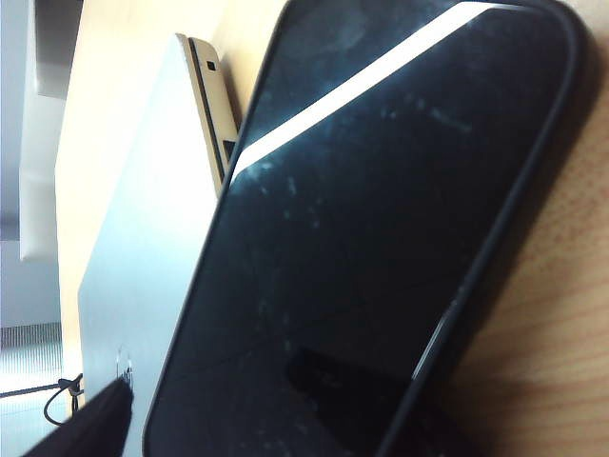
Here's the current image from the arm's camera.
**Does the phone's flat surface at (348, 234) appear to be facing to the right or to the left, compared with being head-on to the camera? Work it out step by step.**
Normal (right, down, forward): [-0.72, -0.08, -0.69]
Result: left

